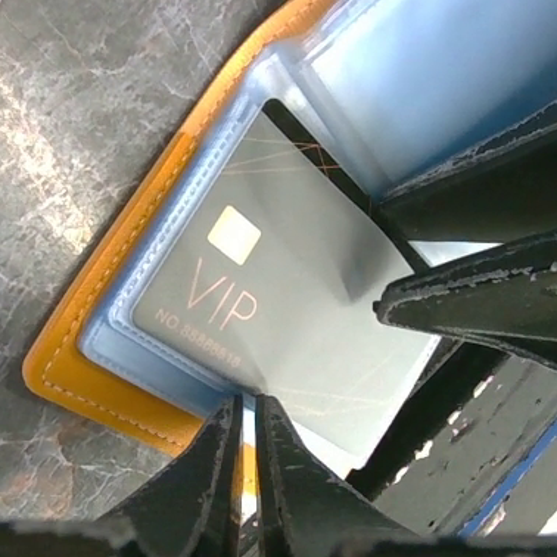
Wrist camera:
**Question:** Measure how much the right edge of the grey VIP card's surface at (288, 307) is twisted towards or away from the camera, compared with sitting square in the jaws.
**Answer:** 31 degrees away from the camera.

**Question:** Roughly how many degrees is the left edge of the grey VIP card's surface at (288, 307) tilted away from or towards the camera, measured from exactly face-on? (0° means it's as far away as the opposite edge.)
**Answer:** 36 degrees towards the camera.

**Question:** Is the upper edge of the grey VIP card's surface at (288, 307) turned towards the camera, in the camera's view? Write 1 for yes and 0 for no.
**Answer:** 1

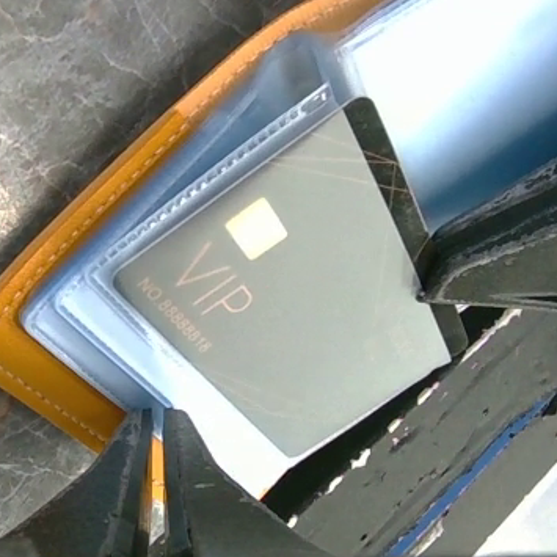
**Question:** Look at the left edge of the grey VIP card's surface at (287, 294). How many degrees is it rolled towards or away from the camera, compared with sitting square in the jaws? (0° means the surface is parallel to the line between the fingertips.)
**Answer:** 18 degrees towards the camera.

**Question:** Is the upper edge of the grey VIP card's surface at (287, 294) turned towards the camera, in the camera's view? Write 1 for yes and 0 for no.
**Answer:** 1

